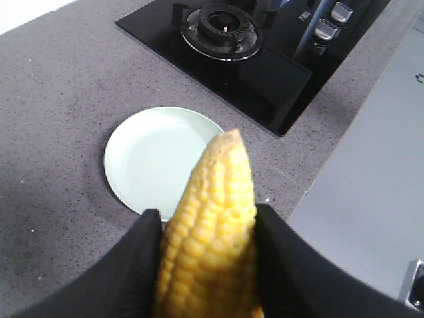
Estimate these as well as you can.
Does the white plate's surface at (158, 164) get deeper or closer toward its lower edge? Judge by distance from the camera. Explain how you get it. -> Normal (right, down, forward): [0.23, -0.52, -0.82]
Result: closer
